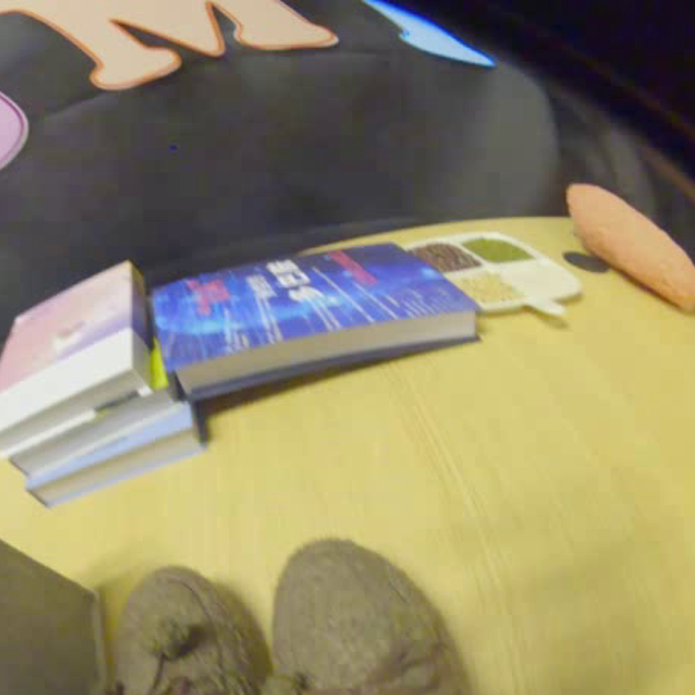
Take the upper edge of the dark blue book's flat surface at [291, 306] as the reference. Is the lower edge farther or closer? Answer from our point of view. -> Closer.
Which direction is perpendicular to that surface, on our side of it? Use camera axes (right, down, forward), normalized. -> [-0.10, -0.82, -0.57]
